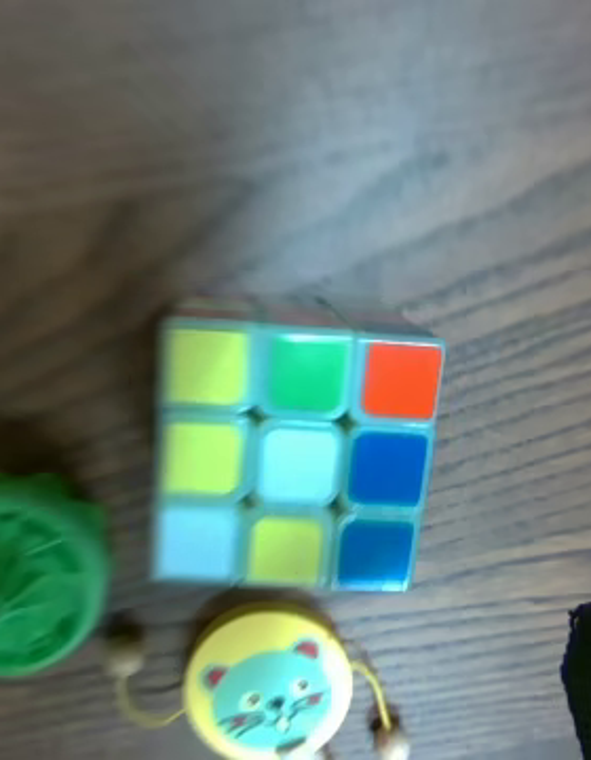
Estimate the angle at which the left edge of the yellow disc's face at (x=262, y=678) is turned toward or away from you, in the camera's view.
2 deg toward me
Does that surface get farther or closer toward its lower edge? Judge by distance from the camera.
Farther
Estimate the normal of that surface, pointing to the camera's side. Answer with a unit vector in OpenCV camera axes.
[0.07, 0.16, -0.98]
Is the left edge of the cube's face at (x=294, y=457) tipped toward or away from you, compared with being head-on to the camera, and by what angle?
5 deg toward me
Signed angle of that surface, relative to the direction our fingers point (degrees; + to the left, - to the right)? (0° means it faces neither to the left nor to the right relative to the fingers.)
-3
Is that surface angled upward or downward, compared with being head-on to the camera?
Downward
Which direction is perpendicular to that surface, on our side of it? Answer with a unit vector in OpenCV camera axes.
[0.09, 0.23, -0.97]
